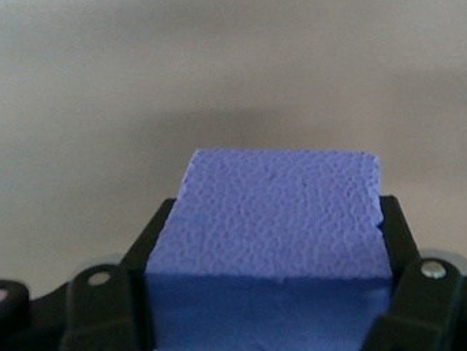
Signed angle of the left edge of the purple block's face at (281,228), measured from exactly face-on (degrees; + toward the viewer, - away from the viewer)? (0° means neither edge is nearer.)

-5

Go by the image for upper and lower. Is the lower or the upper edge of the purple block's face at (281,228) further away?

Upper

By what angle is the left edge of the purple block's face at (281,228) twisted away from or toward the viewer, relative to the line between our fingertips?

1 degree away

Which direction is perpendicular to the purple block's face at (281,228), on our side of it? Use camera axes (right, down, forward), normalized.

(-0.08, -0.85, -0.51)

